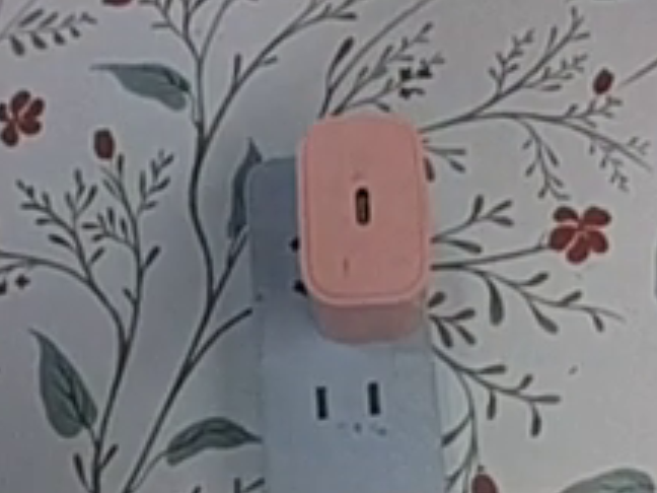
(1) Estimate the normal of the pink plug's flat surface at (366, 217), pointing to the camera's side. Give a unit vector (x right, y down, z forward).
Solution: [-0.02, -0.27, -0.96]
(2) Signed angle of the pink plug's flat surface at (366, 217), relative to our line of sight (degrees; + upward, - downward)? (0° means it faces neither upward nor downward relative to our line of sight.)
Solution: 17
